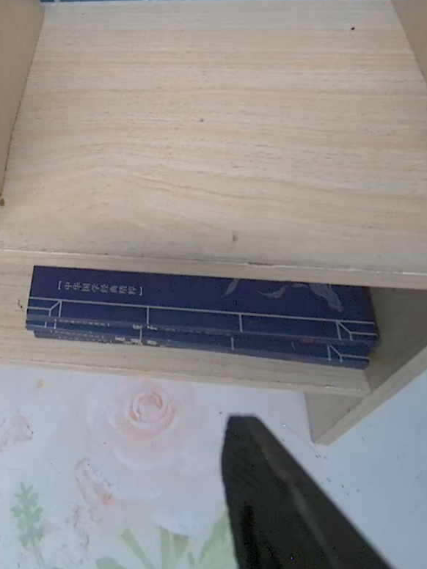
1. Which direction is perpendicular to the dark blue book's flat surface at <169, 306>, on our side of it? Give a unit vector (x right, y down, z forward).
[0.15, -0.28, -0.95]
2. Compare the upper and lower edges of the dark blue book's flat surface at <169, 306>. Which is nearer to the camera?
the lower edge
